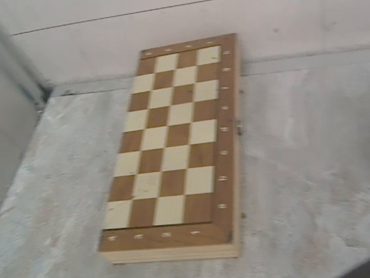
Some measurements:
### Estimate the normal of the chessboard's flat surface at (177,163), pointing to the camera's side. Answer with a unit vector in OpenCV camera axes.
x=-0.31, y=-0.58, z=-0.76

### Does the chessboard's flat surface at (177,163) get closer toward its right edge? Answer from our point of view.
Yep.

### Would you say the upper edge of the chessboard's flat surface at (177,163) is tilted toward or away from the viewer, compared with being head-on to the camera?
Away.

